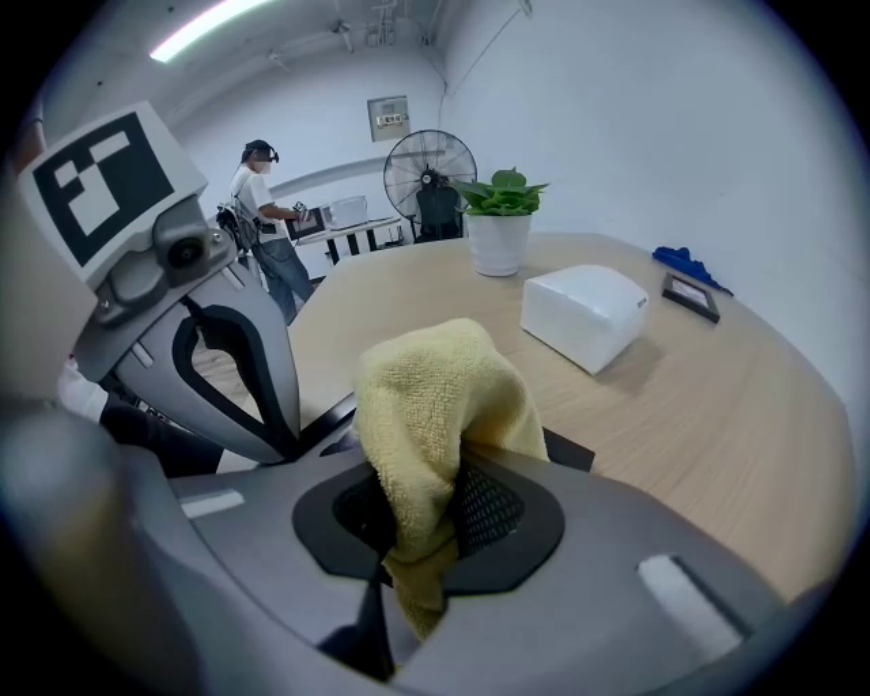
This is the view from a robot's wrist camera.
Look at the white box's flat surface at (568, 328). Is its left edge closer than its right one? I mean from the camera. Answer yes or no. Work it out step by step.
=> Normal (right, down, forward): x=-0.89, y=0.34, z=-0.31
Result: No.
